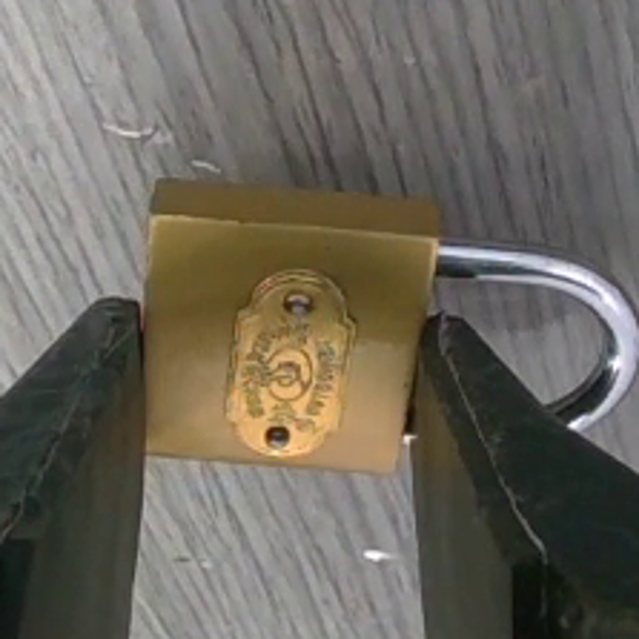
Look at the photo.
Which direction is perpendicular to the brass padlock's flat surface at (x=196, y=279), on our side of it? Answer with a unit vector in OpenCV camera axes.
(-0.02, 0.42, -0.91)
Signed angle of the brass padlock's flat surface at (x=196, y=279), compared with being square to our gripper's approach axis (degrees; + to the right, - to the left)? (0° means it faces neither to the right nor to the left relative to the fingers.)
-2
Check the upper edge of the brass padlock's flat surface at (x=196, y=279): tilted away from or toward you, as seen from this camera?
toward
